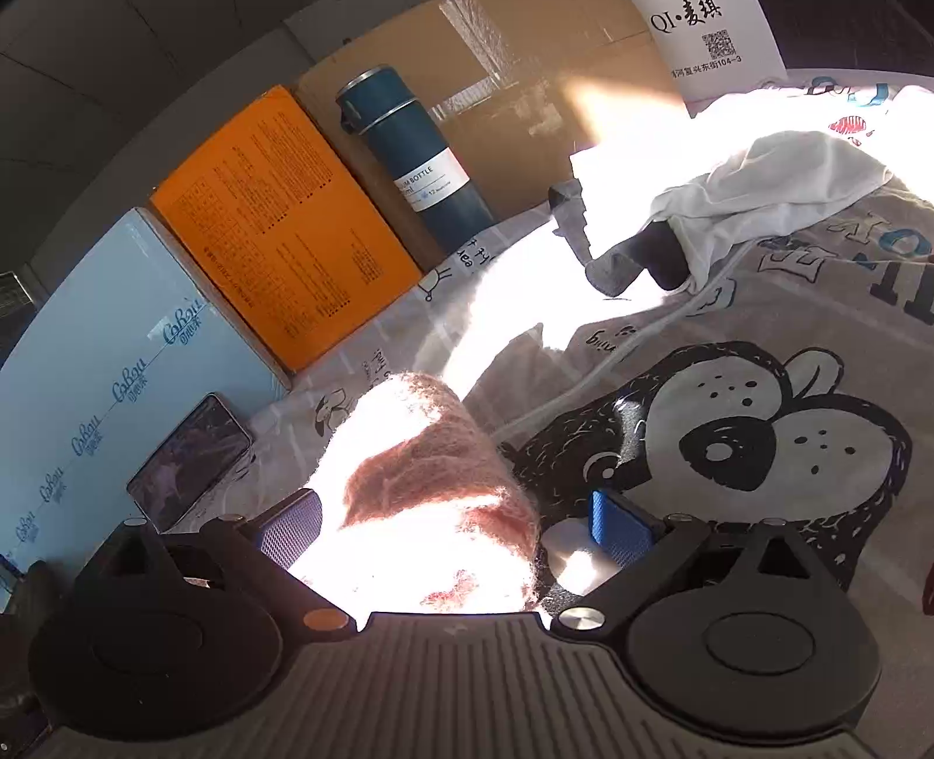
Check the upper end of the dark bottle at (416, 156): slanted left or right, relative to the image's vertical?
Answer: left
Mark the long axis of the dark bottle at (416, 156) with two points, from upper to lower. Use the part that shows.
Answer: (358, 76) and (471, 240)
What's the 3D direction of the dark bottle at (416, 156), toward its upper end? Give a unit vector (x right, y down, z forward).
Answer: [-0.50, -0.70, -0.50]
